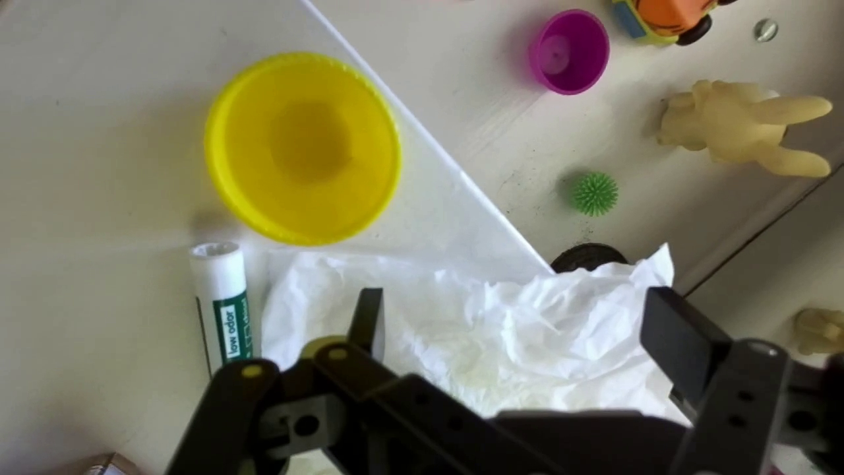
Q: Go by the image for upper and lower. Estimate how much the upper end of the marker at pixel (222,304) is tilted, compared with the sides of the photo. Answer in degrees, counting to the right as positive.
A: -9
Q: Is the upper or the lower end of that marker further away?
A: The lower end
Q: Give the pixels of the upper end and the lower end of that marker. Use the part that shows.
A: (212,242) and (233,368)
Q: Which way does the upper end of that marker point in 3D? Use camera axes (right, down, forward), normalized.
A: [-0.01, -0.94, -0.33]
